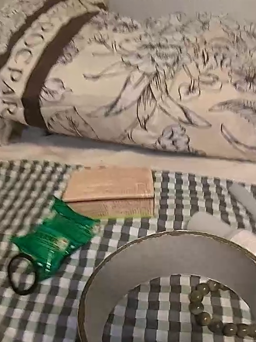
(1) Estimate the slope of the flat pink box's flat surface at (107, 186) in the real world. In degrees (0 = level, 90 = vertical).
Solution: 2°
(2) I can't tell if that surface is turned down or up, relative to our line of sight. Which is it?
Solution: up
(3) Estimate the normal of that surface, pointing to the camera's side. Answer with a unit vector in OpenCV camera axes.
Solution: (-0.03, -0.86, -0.50)
